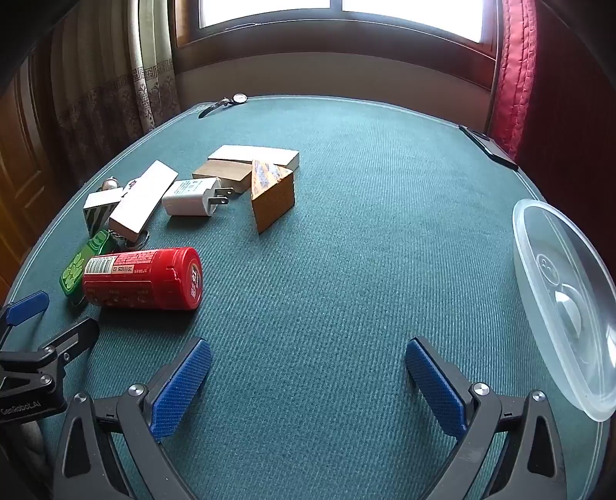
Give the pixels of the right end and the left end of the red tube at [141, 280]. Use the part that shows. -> [202, 279] and [82, 281]
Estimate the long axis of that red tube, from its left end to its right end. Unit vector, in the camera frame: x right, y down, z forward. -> (1.00, -0.03, 0.05)
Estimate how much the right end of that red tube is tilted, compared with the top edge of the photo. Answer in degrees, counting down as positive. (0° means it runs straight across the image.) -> -1
